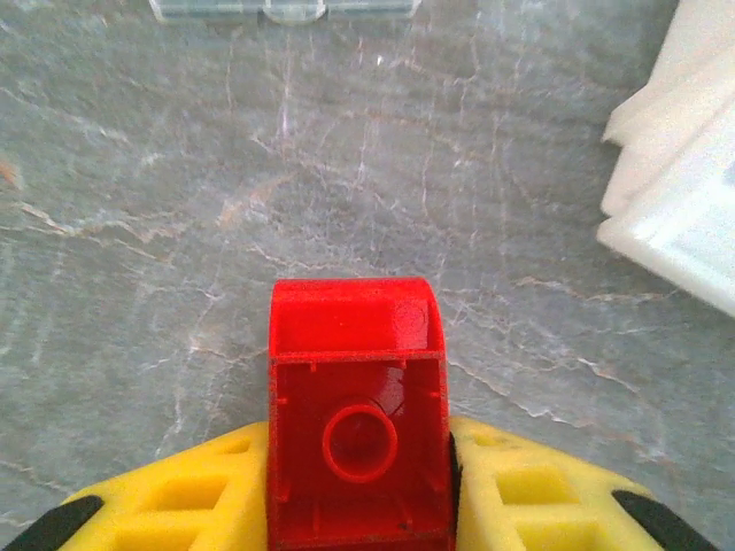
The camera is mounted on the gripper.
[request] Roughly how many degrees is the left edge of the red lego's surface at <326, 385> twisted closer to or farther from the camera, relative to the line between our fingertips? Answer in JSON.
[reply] {"direction": "closer", "degrees": 7}
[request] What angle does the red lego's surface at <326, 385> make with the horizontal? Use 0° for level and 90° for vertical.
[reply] 7 degrees.
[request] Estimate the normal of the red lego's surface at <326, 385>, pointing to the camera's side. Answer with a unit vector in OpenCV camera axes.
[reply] (0.10, -0.12, -0.99)
